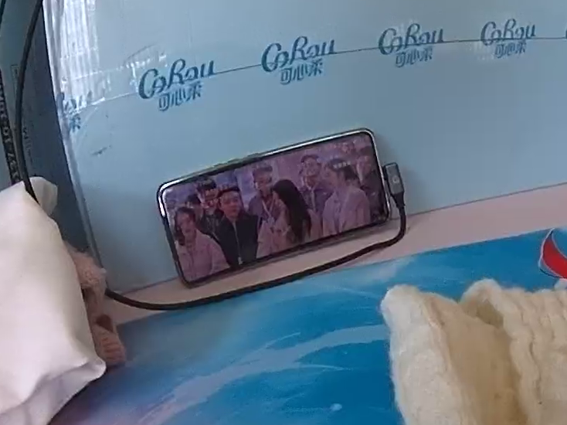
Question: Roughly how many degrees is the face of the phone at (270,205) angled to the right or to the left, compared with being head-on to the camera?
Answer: Right by 8°.

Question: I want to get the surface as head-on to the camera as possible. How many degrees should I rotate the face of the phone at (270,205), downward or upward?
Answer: 0°.

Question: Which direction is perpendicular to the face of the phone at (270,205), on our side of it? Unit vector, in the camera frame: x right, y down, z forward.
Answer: [0.17, 0.02, -0.99]

